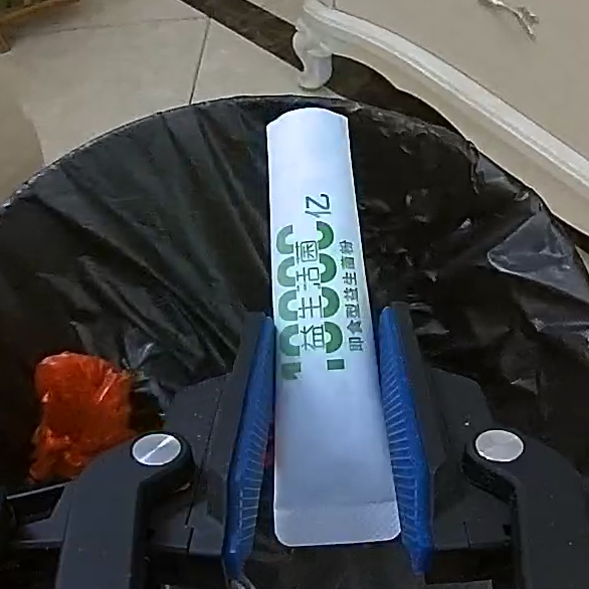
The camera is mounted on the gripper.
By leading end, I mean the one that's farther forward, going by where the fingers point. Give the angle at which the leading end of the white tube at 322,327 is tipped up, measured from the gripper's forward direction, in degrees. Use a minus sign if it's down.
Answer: 41
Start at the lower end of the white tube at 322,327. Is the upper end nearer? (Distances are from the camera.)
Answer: No.
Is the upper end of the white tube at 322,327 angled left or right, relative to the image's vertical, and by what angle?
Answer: 6° left.
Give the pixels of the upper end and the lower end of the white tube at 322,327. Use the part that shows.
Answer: 301,108 and 344,544
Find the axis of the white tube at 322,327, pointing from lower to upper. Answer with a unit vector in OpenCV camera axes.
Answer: x=-0.07, y=-0.92, z=0.40
